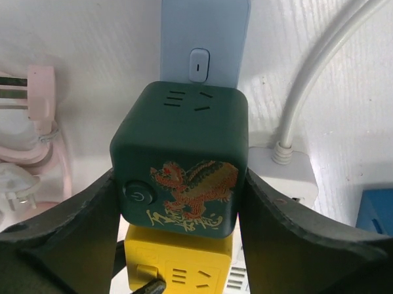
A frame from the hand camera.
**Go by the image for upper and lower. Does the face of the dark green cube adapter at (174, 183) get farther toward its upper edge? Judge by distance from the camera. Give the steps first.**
Normal (right, down, forward): x=-0.13, y=0.56, z=-0.82
Result: No.

